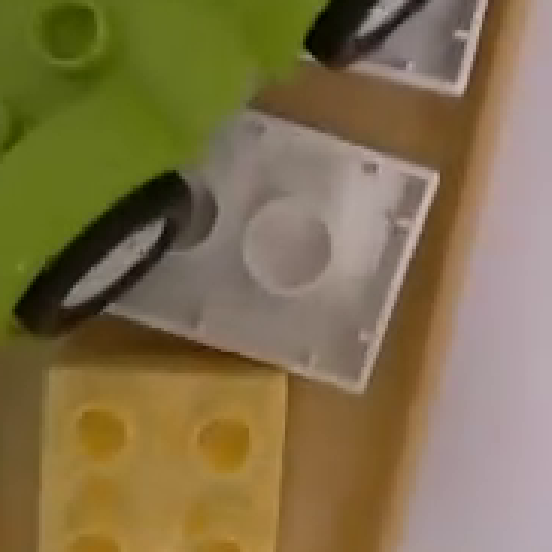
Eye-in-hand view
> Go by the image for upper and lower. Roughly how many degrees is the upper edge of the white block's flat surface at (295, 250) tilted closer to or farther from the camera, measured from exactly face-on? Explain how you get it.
Normal (right, down, forward): (0.03, 0.09, -1.00)
Result: closer by 4 degrees
